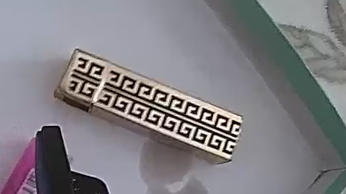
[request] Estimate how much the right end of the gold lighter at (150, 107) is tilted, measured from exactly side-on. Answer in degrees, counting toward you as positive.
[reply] -9
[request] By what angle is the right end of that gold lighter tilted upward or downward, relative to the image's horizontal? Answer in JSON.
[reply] {"direction": "down", "degrees": 22}
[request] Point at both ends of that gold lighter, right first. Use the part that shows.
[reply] (237, 141) and (62, 71)
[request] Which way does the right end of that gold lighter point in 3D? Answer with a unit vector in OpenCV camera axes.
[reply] (0.91, 0.37, 0.18)
